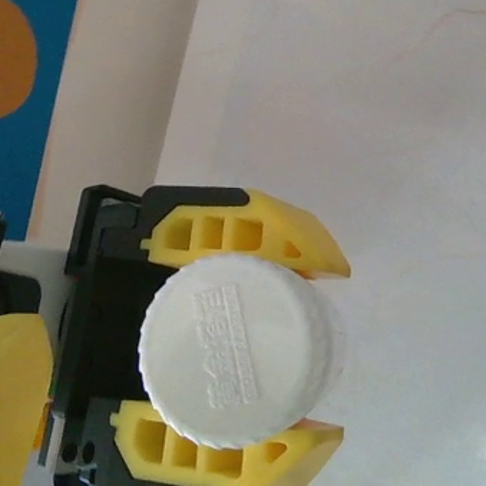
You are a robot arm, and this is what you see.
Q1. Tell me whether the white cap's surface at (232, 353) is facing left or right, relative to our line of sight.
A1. Left.

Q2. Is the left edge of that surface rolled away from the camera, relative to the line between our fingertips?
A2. Yes.

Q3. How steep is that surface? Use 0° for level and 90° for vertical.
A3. 43 degrees.

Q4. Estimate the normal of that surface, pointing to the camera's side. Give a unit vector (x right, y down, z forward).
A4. (-0.21, -0.15, -0.97)

